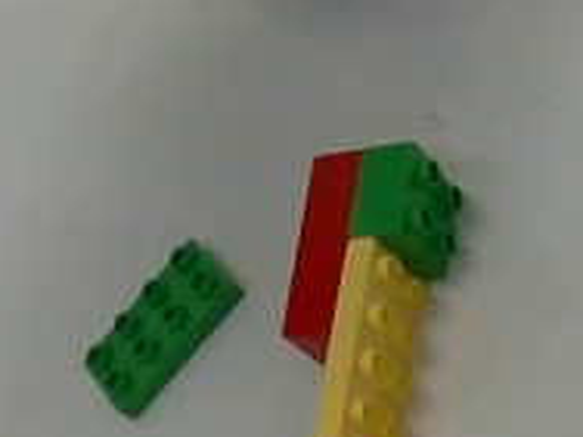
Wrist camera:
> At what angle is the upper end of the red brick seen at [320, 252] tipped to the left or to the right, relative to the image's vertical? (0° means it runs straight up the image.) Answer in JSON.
{"direction": "right", "degrees": 10}
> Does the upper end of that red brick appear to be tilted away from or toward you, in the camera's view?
away
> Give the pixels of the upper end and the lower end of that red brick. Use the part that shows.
[339, 145] and [301, 355]
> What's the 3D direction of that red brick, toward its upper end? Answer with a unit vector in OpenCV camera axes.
x=0.18, y=-0.89, z=0.43
